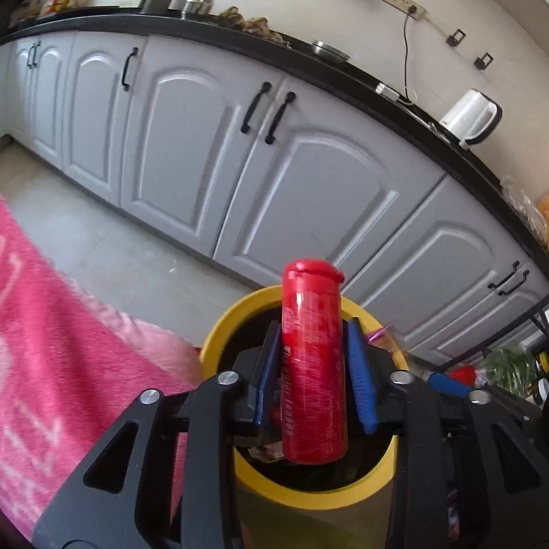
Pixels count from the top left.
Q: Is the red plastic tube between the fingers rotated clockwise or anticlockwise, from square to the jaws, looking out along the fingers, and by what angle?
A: 2° anticlockwise
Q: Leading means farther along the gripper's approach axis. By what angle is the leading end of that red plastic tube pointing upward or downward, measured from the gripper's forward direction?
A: 50° upward
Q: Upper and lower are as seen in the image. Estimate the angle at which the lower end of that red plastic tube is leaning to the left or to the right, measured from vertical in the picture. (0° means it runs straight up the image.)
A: 2° to the right
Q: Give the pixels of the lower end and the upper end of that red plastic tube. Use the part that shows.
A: (x=314, y=464) and (x=309, y=259)
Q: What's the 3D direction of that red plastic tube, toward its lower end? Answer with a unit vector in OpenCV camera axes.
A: x=-0.03, y=0.92, z=-0.40
